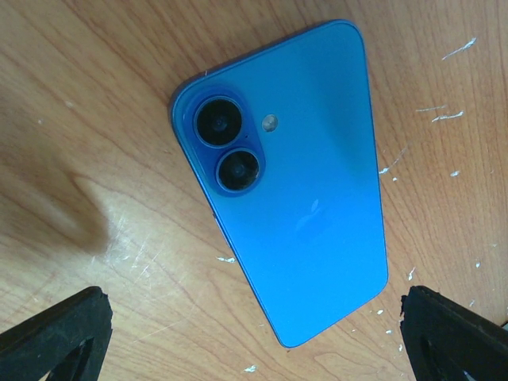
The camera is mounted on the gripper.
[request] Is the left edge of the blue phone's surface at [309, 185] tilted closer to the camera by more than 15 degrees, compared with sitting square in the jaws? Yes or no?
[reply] yes
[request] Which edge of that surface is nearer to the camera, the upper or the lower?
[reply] the upper edge
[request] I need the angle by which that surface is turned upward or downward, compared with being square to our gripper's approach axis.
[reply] 2 degrees downward
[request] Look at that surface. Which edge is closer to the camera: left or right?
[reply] the left edge
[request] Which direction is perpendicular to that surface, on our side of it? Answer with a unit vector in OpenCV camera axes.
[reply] (0.40, 0.41, -0.82)
